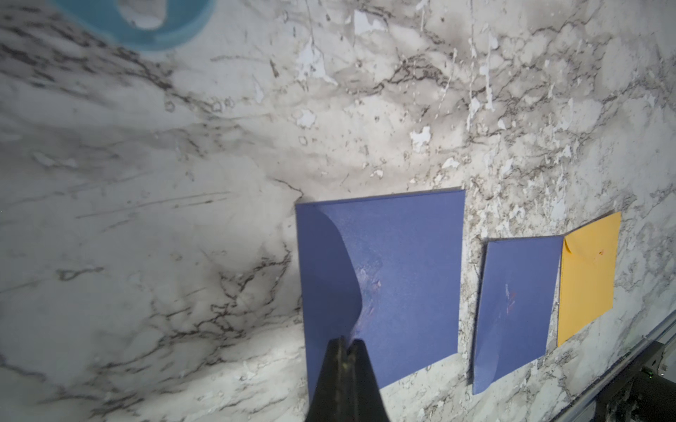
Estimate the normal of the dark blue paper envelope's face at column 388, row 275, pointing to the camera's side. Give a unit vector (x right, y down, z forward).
x=0.40, y=0.11, z=-0.91

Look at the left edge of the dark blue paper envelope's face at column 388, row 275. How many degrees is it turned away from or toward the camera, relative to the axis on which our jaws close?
25° toward

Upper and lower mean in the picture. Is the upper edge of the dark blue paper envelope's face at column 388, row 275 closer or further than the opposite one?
closer

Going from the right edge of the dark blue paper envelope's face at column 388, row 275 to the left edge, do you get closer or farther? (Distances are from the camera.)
closer

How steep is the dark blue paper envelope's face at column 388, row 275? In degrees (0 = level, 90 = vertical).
0°

